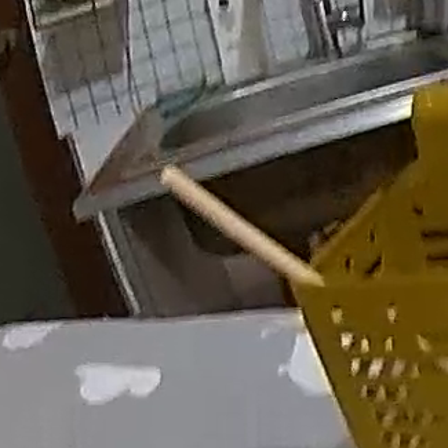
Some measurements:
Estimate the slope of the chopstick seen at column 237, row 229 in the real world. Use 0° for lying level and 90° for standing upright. 55 degrees
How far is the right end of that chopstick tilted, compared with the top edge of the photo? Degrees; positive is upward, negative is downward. -36
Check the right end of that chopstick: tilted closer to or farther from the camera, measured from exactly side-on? farther from the camera
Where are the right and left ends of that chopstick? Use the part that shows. column 320, row 287 and column 158, row 168
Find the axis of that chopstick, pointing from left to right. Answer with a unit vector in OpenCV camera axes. x=0.81, y=0.54, z=0.23
